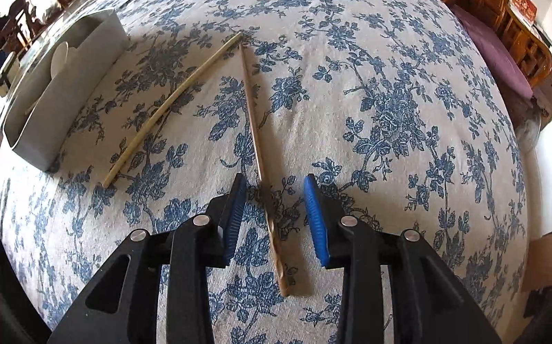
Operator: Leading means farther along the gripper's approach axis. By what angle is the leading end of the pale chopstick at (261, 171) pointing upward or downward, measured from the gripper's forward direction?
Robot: up by 45°
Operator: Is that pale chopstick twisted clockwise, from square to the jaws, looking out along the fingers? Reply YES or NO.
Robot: NO
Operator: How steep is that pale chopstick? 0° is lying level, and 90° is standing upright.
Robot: 0°
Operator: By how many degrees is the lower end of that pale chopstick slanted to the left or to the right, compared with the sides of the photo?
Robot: right by 10°
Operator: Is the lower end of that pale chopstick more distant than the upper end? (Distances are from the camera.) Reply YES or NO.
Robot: NO
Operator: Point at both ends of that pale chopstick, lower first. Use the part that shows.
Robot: (286, 296) and (241, 44)
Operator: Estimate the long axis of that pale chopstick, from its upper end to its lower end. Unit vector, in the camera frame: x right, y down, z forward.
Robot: [0.19, 0.93, -0.31]
